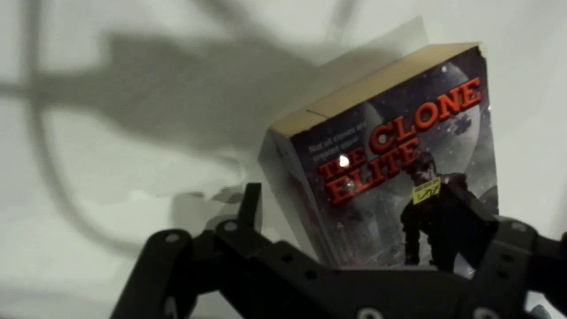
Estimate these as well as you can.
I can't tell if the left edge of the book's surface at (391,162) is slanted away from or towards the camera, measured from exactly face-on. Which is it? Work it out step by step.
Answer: Normal (right, down, forward): [0.30, 0.31, -0.90]
Result: towards
